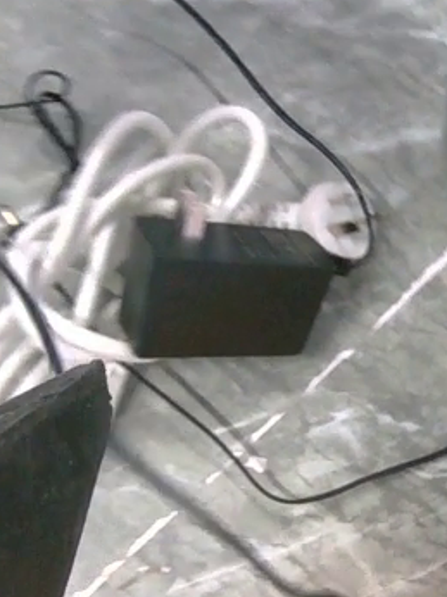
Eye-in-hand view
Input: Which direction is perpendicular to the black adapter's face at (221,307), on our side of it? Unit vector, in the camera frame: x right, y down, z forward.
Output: [0.31, 0.52, -0.79]
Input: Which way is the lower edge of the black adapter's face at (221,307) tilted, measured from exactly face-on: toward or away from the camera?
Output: away
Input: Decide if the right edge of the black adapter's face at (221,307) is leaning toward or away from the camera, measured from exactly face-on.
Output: away
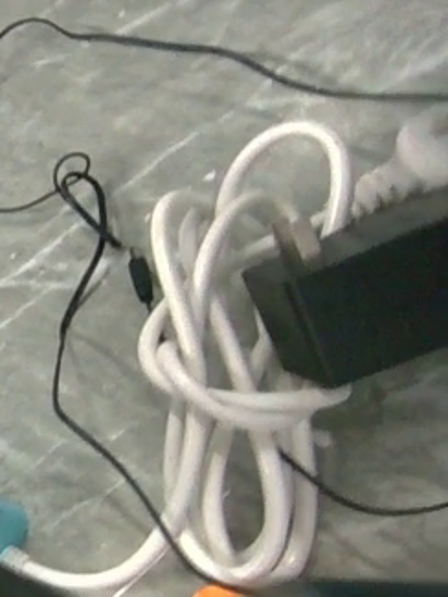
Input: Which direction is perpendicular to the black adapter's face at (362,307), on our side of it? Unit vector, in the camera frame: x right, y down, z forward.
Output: [0.43, 0.14, -0.89]
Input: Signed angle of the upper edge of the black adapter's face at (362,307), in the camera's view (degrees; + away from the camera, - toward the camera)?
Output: -11
